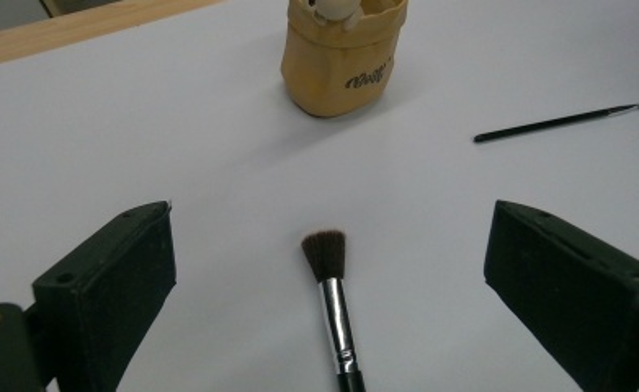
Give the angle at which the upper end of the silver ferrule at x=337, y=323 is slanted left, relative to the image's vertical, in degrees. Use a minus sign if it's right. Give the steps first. Ends: upper x=329, y=278; lower x=347, y=372
Result: 11
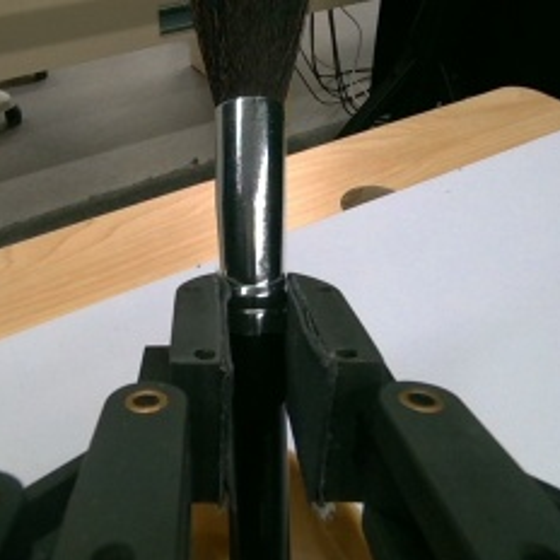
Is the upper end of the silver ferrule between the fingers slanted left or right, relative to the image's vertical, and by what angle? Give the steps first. Ends: upper x=248, y=97; lower x=256, y=334
Result: Left by 2 degrees.
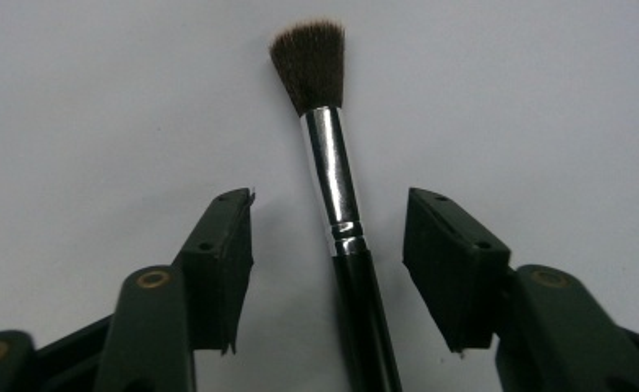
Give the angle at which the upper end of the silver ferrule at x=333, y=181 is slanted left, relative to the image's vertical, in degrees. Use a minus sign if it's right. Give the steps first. Ends: upper x=319, y=108; lower x=347, y=254
Result: 11
